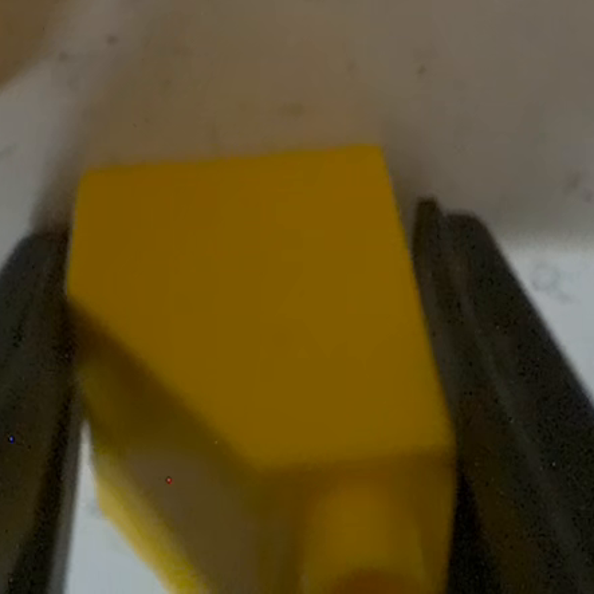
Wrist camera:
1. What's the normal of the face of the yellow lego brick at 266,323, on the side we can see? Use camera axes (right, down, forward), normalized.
x=0.02, y=-0.57, z=-0.82
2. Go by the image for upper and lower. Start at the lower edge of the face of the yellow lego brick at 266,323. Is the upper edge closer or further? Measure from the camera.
Further.
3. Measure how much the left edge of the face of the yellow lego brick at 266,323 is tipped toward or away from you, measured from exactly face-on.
0°.
